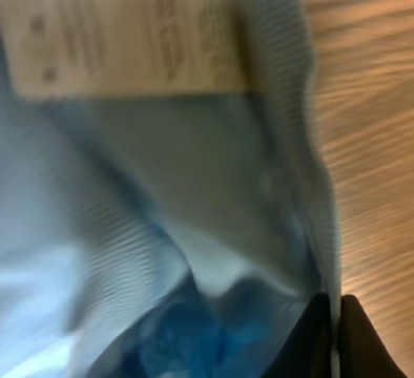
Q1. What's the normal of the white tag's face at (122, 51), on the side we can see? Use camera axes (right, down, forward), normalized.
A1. (-0.04, 0.46, -0.89)

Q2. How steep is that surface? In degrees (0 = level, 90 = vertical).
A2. 1 degree.

